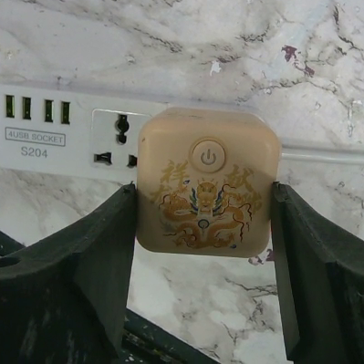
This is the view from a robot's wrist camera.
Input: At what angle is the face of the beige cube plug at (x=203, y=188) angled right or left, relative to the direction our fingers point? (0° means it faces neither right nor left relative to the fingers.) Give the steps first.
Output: Normal (right, down, forward): (-0.08, 0.23, -0.97)
Fingers: (0.07, -0.82, 0.57)
Result: Right by 3°
